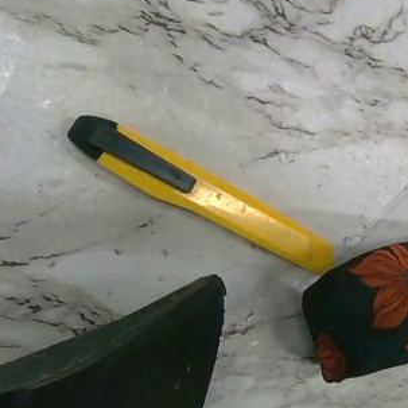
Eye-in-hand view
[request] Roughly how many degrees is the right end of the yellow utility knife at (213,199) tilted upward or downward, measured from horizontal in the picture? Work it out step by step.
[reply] Ends: right (333,264); left (72,124)
Result: 28 degrees downward
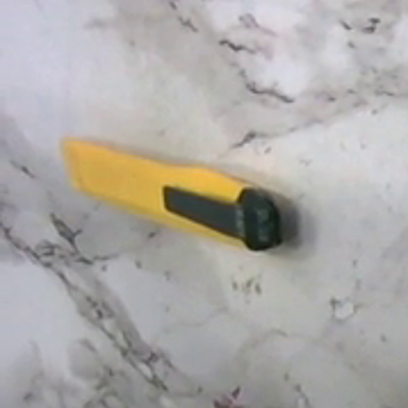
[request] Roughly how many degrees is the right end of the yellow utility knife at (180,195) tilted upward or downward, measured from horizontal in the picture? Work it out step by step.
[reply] Ends: right (285,227); left (59,158)
Result: 17 degrees downward
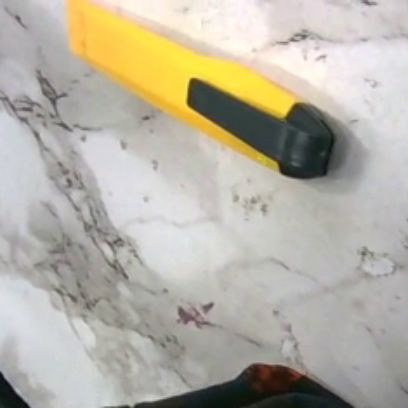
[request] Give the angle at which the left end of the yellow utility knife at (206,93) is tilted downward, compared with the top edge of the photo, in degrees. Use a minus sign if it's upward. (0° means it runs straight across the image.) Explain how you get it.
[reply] Ends: left (63,19); right (332,158)
Result: -27
